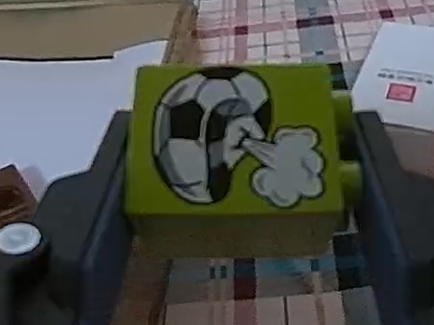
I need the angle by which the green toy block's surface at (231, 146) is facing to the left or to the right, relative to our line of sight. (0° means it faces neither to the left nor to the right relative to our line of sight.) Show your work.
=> Normal (right, down, forward): (-0.03, -0.39, -0.92)
Result: 0 degrees
